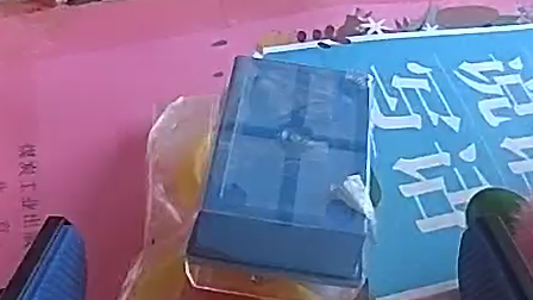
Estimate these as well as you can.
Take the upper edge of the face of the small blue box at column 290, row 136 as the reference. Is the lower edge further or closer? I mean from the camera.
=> closer
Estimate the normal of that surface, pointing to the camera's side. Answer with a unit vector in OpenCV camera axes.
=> x=0.08, y=-0.63, z=-0.77
